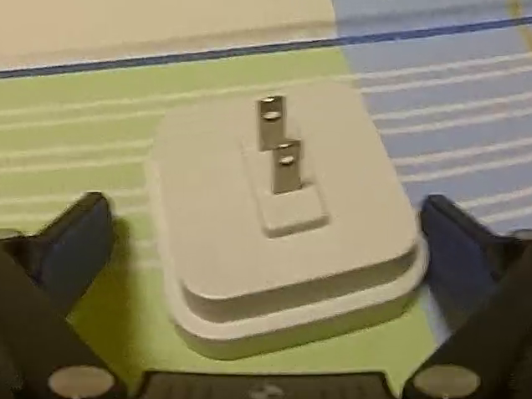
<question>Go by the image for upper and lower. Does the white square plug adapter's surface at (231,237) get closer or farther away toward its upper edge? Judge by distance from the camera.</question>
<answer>Farther away.</answer>
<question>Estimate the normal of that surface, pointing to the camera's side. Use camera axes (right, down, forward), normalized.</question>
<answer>[0.01, -0.51, -0.86]</answer>
